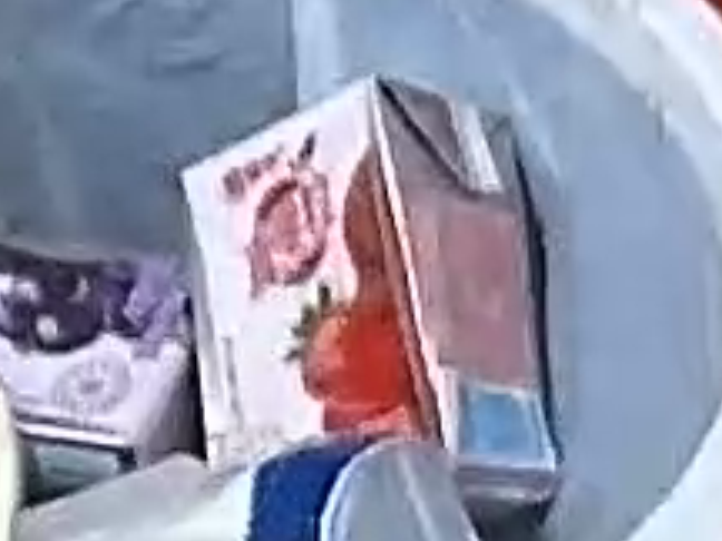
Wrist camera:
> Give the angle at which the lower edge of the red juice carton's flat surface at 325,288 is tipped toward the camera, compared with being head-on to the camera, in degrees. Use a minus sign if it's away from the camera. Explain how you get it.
Normal (right, down, forward): [-0.69, -0.06, -0.72]
Result: 4
